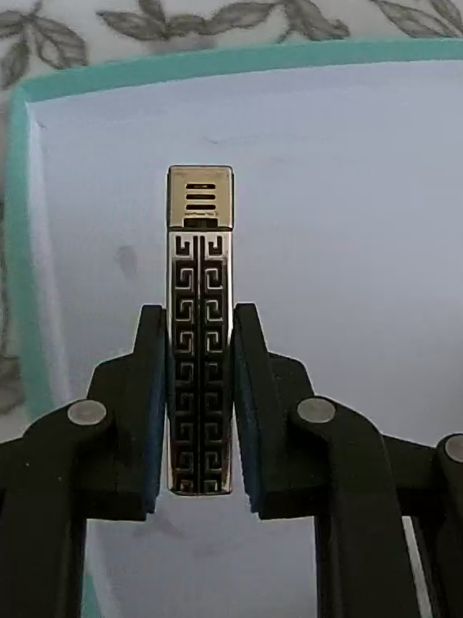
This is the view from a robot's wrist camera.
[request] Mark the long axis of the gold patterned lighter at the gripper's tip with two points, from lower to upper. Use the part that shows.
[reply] (198, 495) and (200, 166)
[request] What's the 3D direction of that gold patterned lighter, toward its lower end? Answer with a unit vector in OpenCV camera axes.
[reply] (0.00, 1.00, 0.04)
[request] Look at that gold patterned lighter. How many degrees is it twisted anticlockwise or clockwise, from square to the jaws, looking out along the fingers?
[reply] 0°
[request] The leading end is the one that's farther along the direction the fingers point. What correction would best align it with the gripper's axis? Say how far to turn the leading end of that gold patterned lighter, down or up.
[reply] Turn it down by 64°
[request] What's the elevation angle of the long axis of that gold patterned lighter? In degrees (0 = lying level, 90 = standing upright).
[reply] 9°
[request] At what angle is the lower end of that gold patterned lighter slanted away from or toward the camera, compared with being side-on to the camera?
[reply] Away by 6°
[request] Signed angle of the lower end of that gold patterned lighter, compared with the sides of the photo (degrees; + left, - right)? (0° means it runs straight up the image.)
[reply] 0
